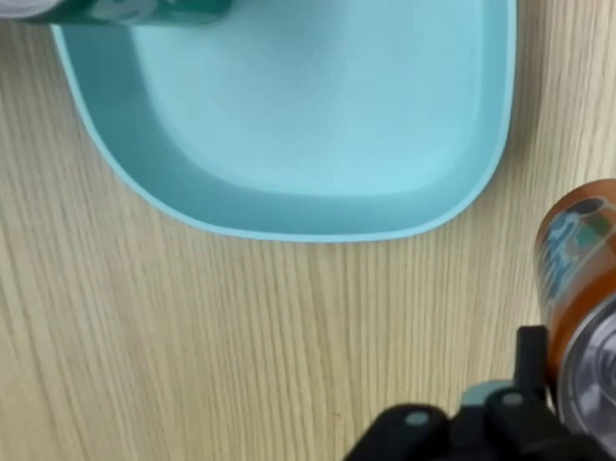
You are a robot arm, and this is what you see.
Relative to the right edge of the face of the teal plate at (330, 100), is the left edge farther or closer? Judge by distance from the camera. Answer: Farther.
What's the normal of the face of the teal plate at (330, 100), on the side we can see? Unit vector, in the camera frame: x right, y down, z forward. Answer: x=-0.26, y=0.30, z=-0.92
